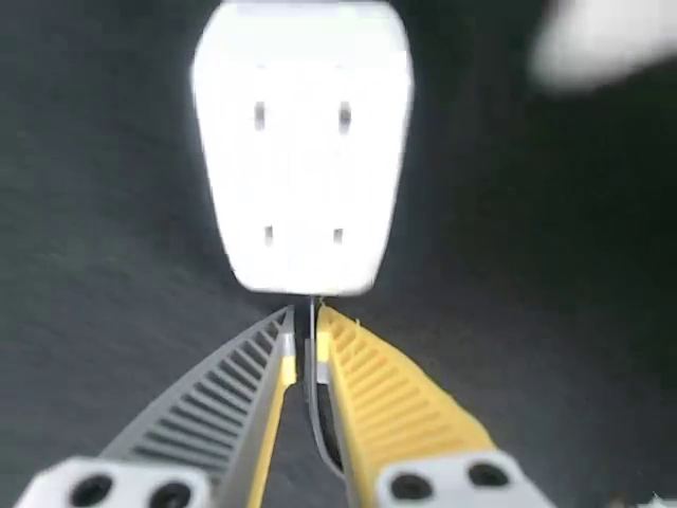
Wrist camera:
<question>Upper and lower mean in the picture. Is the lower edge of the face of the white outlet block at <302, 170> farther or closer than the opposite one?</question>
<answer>Farther.</answer>
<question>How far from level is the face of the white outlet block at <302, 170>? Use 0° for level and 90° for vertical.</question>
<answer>12 degrees.</answer>
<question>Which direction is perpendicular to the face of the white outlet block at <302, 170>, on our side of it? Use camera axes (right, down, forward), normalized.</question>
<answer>(-0.01, 0.69, -0.72)</answer>
